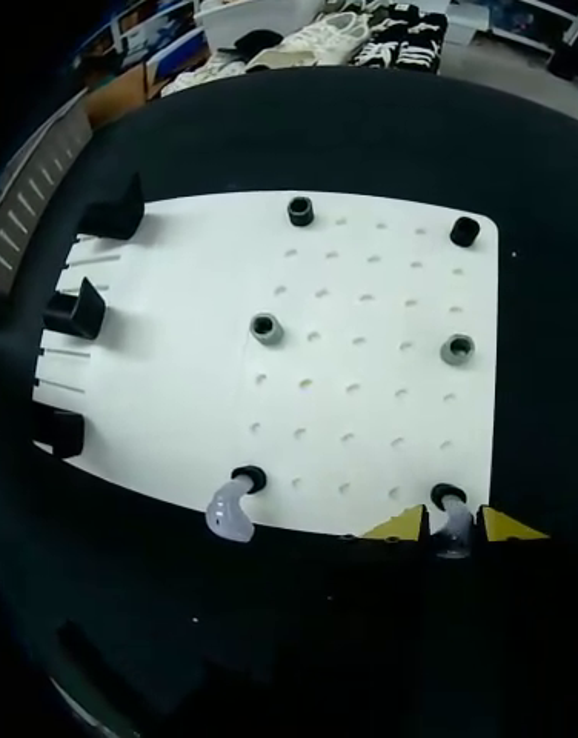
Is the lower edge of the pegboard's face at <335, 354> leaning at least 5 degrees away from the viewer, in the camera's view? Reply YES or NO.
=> NO
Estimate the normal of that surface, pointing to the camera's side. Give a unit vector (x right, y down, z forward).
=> [-0.24, -0.20, -0.95]
